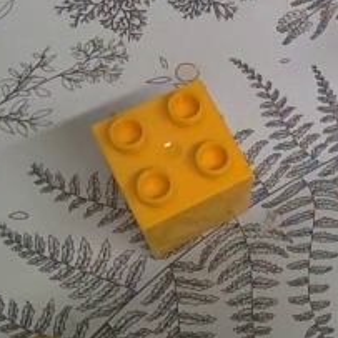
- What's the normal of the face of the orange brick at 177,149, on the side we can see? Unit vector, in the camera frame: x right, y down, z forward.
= (-0.06, -0.28, -0.96)
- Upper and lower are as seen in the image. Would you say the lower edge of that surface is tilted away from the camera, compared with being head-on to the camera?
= no
